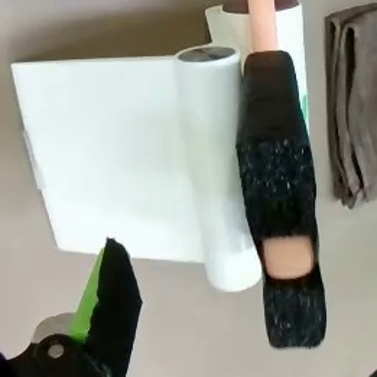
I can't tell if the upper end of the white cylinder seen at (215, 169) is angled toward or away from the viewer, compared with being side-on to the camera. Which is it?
Toward
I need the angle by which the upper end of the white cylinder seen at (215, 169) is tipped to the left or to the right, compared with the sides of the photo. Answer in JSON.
{"direction": "left", "degrees": 6}
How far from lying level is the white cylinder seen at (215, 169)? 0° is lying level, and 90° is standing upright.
1°
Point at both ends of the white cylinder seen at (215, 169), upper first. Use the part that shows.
(204, 46) and (229, 292)
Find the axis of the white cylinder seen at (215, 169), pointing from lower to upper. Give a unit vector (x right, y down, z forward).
(-0.12, -0.87, -0.48)
